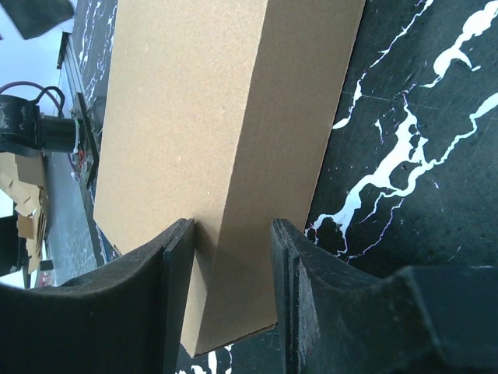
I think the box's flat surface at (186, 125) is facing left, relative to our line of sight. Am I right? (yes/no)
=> Yes.
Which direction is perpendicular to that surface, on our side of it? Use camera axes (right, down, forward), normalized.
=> [-0.73, -0.01, -0.69]
